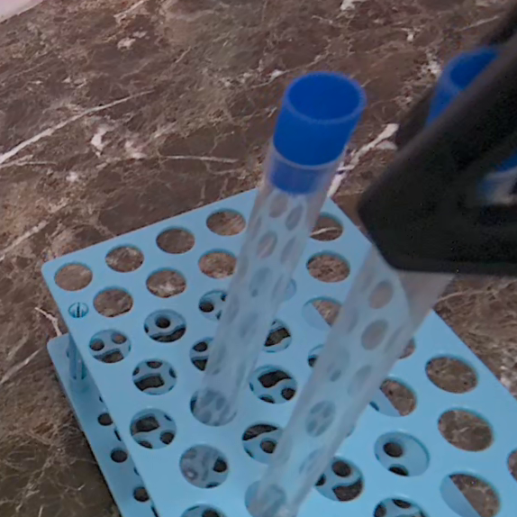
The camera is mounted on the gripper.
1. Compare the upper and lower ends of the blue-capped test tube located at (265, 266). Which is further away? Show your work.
Ends: upper (336, 73); lower (206, 424)
Axis, lower to upper (right, down, forward): [0.23, -0.71, -0.66]
Result: the lower end
